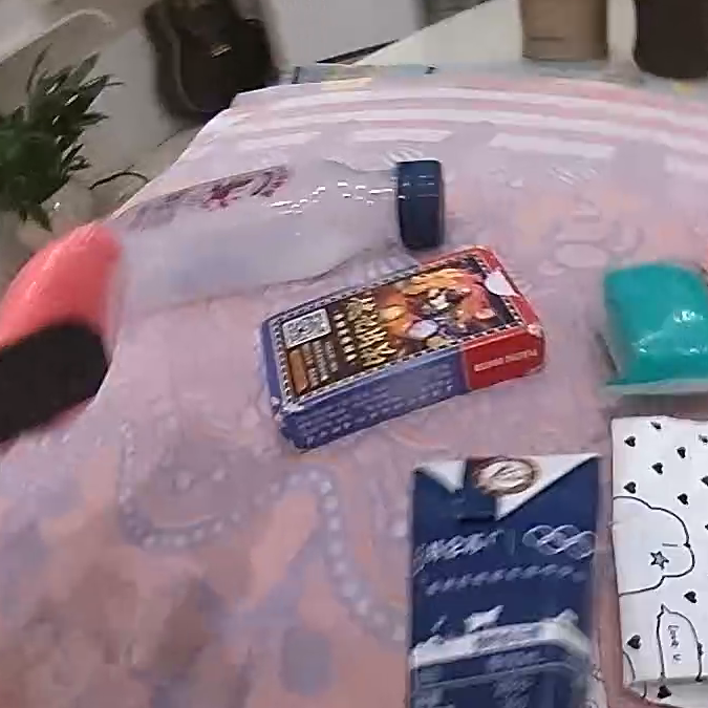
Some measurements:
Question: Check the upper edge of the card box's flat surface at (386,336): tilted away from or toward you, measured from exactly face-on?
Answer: away

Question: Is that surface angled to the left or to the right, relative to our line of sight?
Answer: left

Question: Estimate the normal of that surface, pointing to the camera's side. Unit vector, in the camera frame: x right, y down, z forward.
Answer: [-0.28, -0.73, -0.62]

